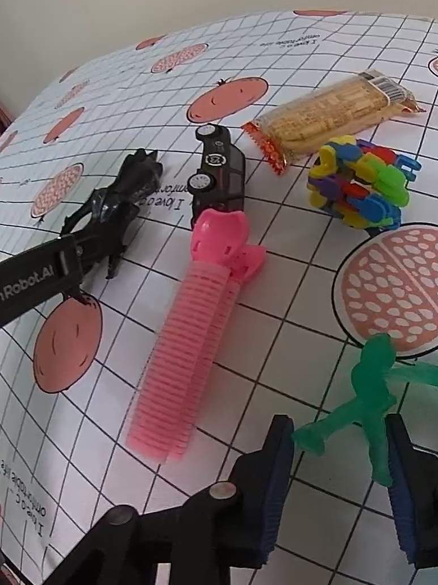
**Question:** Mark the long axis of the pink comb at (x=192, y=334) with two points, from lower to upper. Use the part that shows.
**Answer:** (x=155, y=459) and (x=242, y=212)

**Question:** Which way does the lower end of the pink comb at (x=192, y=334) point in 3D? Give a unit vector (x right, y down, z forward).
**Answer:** x=-0.35, y=0.90, z=-0.26

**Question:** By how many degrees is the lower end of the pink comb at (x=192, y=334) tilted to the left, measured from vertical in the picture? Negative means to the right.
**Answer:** 19

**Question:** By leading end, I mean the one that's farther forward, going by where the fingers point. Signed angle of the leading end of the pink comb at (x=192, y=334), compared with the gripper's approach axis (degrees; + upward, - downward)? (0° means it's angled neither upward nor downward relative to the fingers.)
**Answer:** 60

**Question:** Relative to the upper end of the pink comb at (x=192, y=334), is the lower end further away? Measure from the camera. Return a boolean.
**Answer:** false

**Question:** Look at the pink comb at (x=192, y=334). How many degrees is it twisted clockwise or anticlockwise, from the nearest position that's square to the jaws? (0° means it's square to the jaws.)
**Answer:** clockwise by 17 degrees

